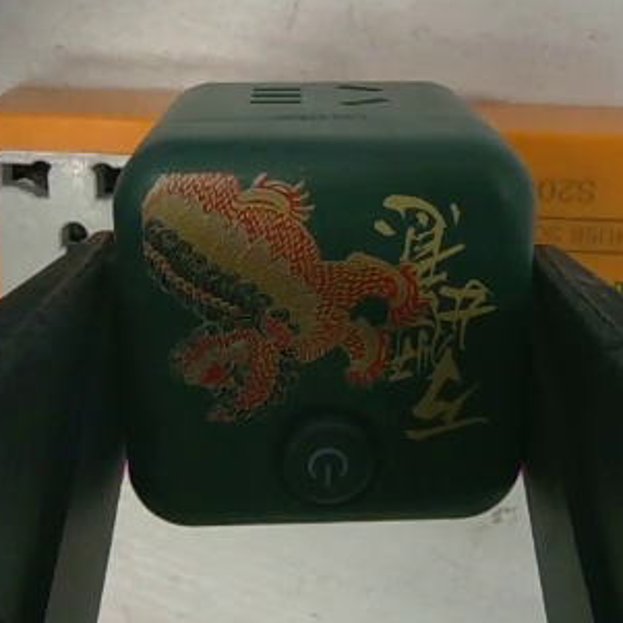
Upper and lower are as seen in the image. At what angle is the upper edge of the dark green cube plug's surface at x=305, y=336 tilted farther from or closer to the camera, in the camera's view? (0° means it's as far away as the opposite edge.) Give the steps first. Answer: Normal (right, down, forward): x=0.00, y=0.35, z=-0.94
Result: Closer to the camera by 22°
